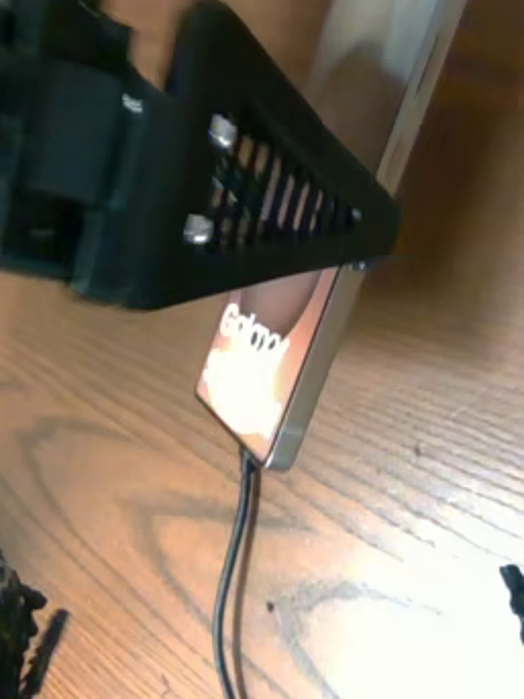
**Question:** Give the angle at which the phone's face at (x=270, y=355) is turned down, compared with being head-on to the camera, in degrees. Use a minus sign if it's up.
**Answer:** -8

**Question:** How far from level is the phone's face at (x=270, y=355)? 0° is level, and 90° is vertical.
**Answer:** 12 deg.

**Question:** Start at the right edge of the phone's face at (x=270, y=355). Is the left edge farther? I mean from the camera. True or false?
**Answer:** True.

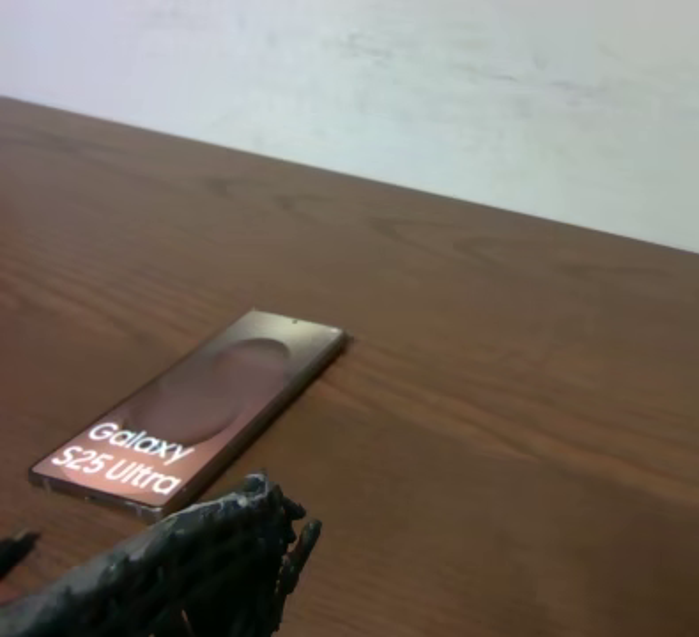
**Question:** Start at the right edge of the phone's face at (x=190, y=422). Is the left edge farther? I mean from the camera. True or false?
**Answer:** True.

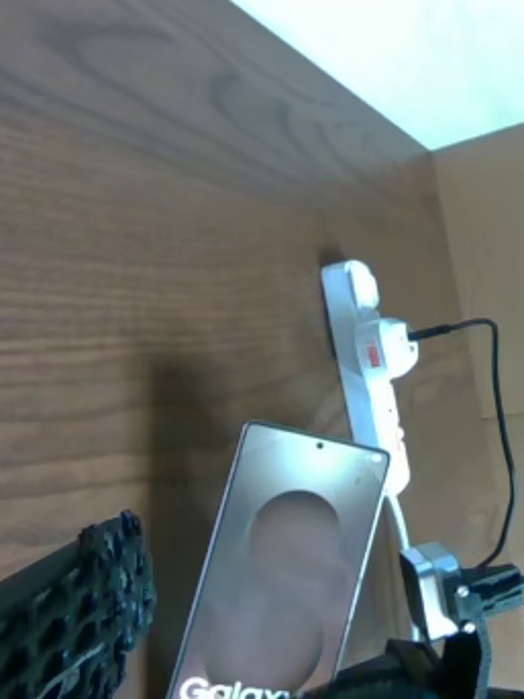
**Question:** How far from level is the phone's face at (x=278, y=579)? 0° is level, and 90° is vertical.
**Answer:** 53 deg.

